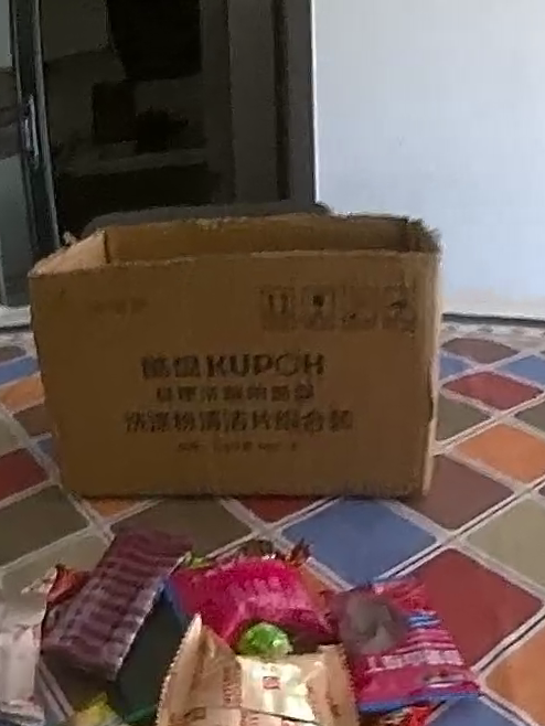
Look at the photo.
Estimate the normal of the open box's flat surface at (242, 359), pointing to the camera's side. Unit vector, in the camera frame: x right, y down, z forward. x=-0.11, y=0.37, z=-0.92
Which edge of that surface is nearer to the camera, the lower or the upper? upper
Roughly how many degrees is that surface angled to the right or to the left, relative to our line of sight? 9 degrees left
